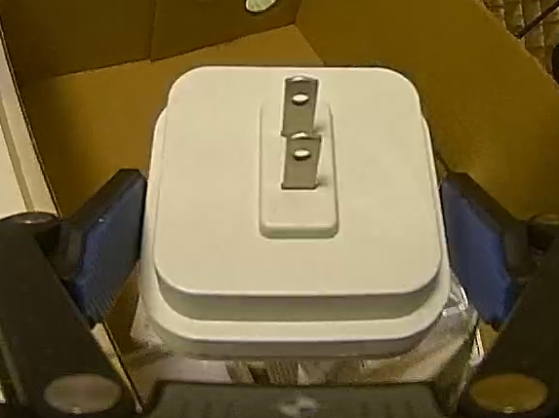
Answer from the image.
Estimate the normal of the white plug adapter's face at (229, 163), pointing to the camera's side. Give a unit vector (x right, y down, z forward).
(0.01, -0.50, -0.87)
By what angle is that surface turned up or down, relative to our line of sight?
up by 34°
